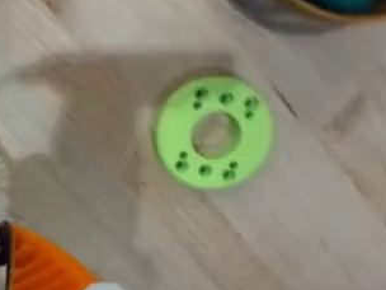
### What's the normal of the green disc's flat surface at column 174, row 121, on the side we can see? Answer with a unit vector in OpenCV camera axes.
(0.27, 0.13, -0.95)

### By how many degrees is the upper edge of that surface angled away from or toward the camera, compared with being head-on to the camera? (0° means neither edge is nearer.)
5° toward

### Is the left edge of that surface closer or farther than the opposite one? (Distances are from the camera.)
closer

